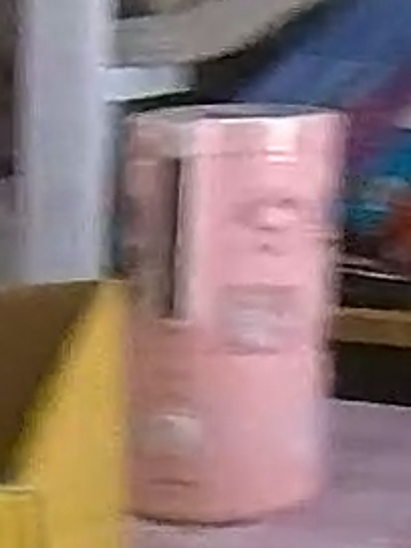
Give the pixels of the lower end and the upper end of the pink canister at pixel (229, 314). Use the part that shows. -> (235, 525) and (230, 105)
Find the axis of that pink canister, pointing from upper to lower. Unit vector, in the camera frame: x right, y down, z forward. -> [0.05, 0.98, 0.18]
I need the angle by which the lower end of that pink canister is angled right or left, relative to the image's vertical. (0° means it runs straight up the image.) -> Right by 1 degree.
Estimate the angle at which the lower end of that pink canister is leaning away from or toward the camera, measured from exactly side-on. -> Away by 12 degrees.
